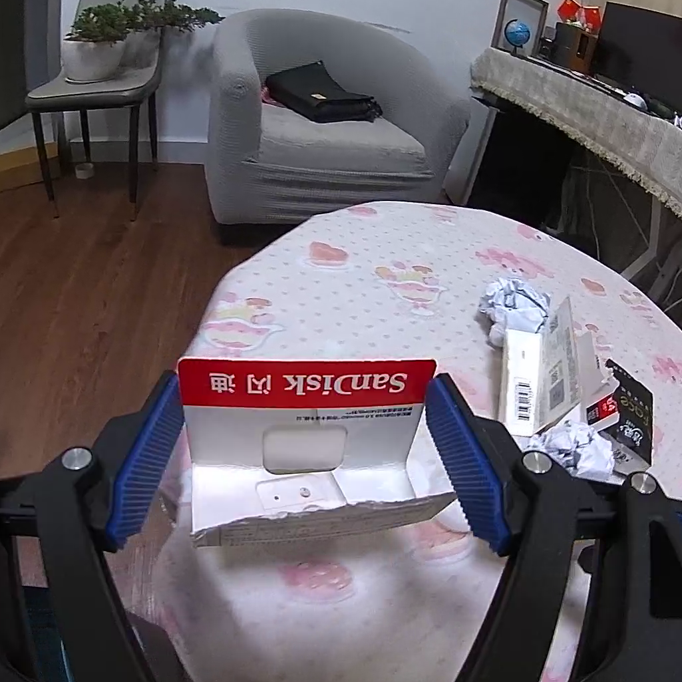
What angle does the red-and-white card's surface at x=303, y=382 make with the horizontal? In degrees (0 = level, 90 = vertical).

72°

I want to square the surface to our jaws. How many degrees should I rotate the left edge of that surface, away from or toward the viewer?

Turn it away from the viewer by 4°

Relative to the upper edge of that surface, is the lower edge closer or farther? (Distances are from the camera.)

Farther

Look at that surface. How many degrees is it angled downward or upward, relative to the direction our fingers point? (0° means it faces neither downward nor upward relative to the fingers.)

Downward by 5°

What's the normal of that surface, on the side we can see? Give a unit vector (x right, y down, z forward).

[0.16, 0.49, -0.86]

